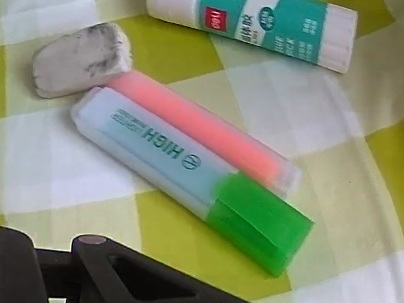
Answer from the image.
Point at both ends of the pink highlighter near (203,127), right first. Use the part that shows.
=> (290,185) and (112,71)
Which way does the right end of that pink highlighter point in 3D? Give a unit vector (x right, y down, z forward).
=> [0.80, 0.50, -0.32]
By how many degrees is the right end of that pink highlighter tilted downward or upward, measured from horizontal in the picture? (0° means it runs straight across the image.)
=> Down by 32°
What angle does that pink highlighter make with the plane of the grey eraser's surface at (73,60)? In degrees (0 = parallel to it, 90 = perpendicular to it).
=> 2°
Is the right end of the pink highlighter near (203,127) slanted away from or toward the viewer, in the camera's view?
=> Toward
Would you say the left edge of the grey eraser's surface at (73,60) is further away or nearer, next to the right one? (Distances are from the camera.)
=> Further away
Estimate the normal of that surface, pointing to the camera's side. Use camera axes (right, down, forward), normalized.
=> [-0.37, -0.06, -0.93]
